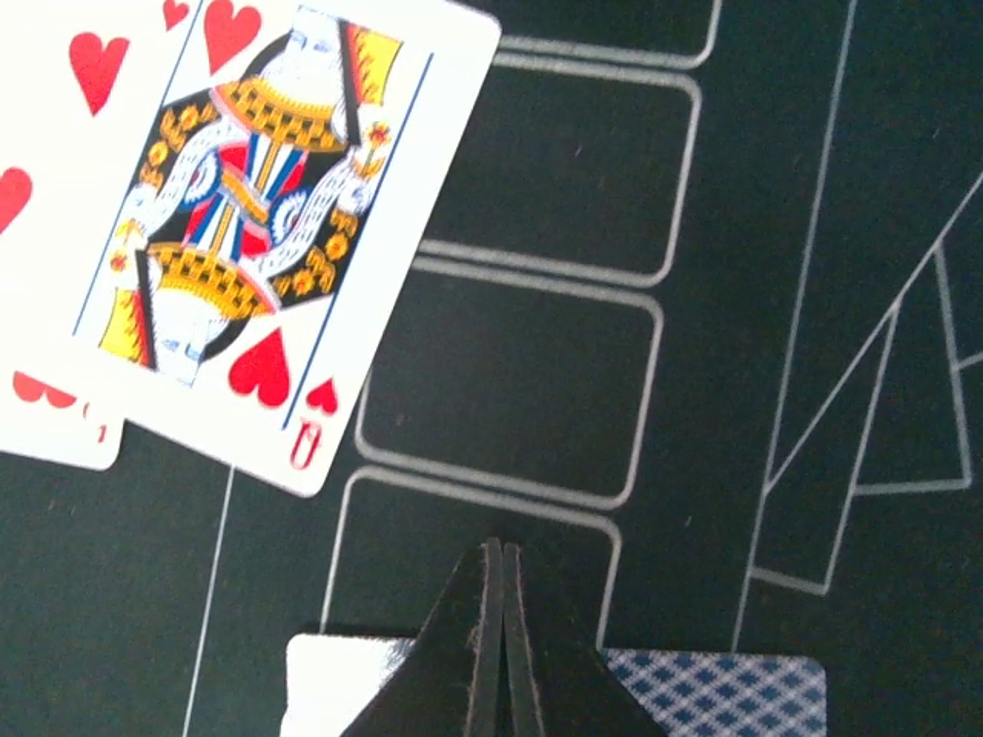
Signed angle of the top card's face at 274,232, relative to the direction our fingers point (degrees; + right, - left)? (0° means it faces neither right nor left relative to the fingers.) -5
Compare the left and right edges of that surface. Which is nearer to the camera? the right edge
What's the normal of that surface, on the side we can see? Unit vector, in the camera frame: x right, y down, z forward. [-0.10, -0.01, -1.00]
